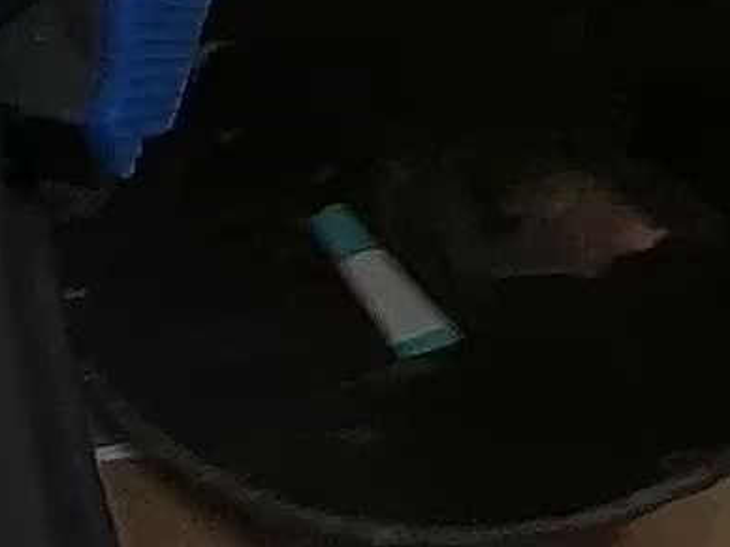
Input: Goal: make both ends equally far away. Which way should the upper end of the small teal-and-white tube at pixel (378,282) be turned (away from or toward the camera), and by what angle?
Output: turn it 28 degrees toward the camera
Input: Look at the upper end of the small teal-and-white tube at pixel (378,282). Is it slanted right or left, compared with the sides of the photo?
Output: left
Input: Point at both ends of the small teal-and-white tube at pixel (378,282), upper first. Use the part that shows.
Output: (323,207) and (436,355)
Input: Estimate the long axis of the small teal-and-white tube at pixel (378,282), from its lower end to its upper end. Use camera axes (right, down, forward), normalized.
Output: [-0.48, -0.74, 0.47]
